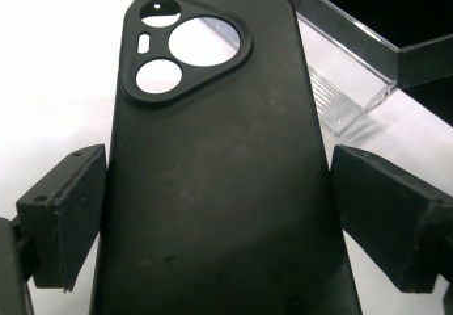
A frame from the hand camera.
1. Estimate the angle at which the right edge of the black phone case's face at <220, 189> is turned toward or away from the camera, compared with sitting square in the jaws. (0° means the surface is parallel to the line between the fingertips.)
Toward by 3°.
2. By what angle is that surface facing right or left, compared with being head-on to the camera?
Right by 3°.
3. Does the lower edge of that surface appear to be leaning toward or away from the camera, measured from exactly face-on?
Toward.
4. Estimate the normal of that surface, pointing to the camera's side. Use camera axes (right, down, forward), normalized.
(0.07, -0.37, -0.93)
